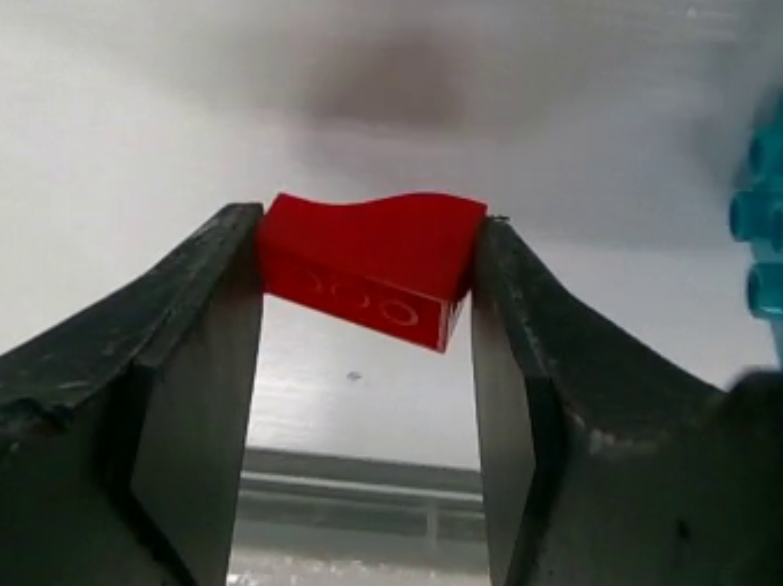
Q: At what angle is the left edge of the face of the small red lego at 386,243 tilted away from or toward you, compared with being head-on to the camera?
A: 5° toward
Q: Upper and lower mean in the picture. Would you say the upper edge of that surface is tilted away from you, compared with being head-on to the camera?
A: yes
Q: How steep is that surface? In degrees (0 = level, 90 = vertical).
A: 89°
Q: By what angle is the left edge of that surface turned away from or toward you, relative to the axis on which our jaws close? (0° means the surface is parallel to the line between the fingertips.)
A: 4° toward
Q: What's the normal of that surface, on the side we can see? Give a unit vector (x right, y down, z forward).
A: (0.07, -0.56, -0.83)
